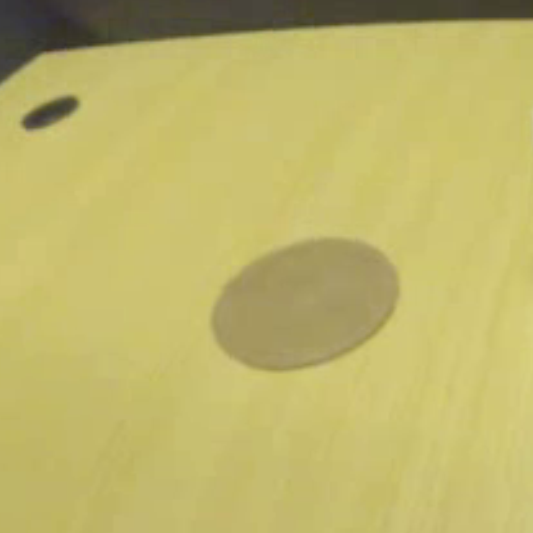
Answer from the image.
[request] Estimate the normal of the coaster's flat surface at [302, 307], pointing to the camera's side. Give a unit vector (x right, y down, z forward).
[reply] x=-0.28, y=-0.75, z=-0.59
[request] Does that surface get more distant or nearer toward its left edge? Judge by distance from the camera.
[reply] More distant
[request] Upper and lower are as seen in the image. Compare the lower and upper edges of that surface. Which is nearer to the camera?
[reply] Lower
